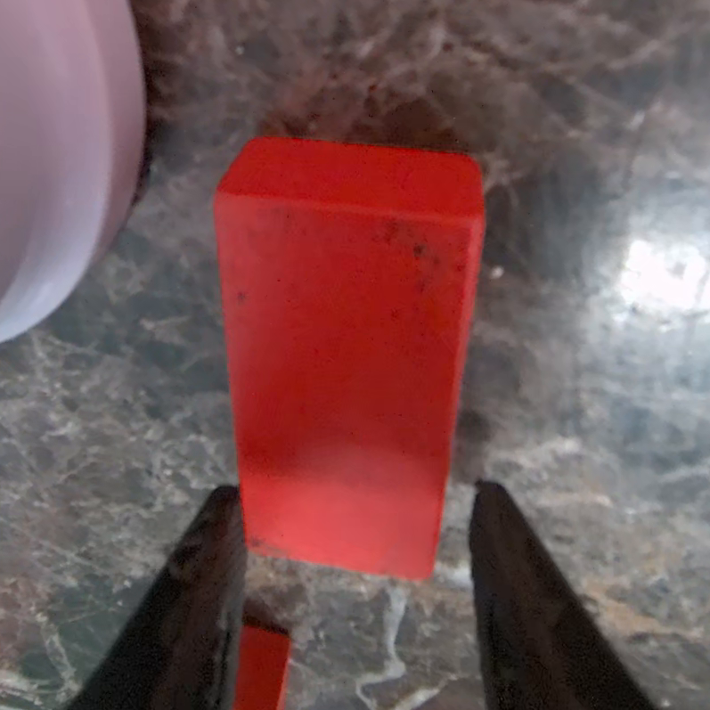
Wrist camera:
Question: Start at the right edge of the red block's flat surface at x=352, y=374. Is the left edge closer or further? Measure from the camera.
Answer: Further.

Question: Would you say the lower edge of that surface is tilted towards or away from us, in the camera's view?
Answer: Away.

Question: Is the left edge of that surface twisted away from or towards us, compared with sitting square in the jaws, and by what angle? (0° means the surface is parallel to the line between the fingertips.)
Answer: Away by 7°.

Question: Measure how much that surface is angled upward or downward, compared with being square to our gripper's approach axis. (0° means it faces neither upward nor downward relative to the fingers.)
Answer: 0°.

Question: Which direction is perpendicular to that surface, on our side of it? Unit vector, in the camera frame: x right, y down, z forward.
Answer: (-0.13, 0.67, -0.73)

